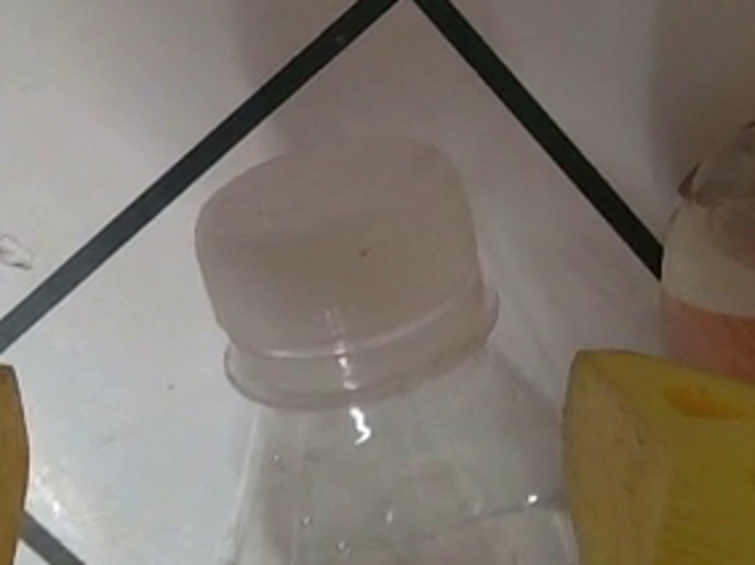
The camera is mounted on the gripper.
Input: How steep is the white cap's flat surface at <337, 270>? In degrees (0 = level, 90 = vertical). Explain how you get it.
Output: Normal (right, down, forward): (0.15, 0.38, -0.91)
Up: (0.17, 0.40, -0.90)
Result: 2 degrees
